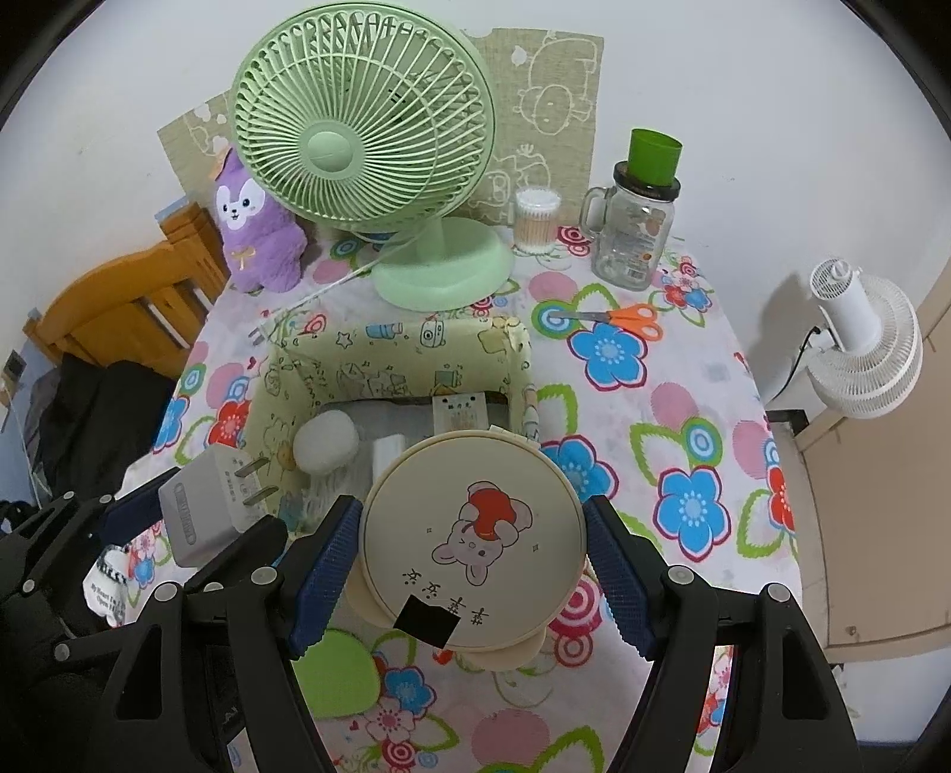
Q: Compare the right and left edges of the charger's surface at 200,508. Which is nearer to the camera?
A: The right edge.
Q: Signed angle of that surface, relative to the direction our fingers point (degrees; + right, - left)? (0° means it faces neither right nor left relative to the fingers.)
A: -7
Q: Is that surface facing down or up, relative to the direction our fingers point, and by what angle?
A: 32 deg up.
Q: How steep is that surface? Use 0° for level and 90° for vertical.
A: 13 deg.
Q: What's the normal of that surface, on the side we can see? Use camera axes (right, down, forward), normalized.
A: (-0.09, -0.34, -0.94)
